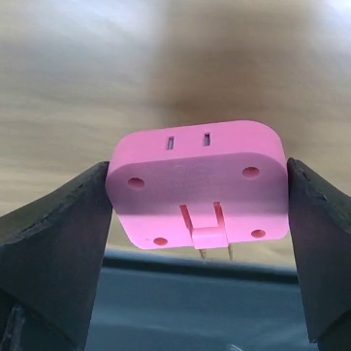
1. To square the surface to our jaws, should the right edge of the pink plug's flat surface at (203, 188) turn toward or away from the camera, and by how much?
Turn it 1° away from the camera.
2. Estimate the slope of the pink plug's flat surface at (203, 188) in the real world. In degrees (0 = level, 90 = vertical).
5°.
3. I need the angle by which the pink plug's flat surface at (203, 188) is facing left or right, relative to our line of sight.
3° left.
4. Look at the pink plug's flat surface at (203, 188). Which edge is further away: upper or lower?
The lower edge.
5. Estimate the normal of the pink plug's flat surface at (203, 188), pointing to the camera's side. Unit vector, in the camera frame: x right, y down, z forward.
(-0.09, 0.70, -0.71)
